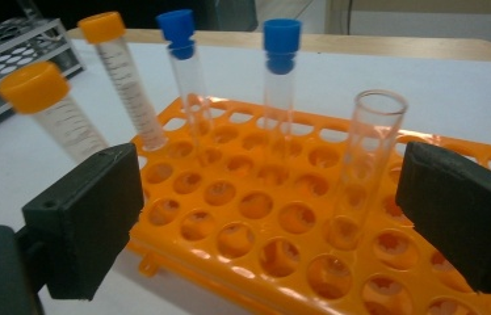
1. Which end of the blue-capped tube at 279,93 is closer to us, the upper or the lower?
Upper.
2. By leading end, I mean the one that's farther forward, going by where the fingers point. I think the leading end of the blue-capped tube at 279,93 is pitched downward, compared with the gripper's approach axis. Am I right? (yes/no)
Yes.
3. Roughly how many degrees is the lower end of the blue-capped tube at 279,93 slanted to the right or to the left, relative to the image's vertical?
Left by 2°.
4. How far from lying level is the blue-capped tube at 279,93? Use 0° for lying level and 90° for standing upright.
84°.
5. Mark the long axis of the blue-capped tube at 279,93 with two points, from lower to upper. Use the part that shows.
277,160 and 282,18
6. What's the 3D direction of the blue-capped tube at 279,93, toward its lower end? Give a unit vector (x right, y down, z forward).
(0.05, 0.73, 0.68)
